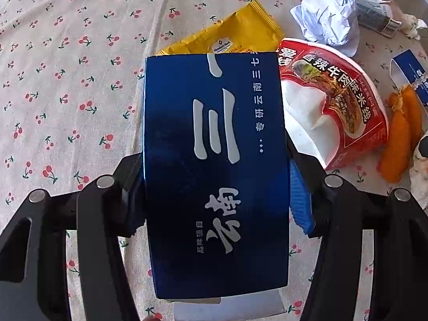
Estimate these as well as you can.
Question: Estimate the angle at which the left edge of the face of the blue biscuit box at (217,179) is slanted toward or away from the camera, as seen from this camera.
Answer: 2 degrees toward the camera.

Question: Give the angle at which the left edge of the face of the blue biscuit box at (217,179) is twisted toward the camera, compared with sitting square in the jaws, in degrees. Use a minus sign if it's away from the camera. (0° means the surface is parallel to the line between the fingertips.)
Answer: 2

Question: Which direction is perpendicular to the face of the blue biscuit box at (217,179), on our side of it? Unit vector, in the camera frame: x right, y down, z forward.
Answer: [0.02, -0.02, -1.00]

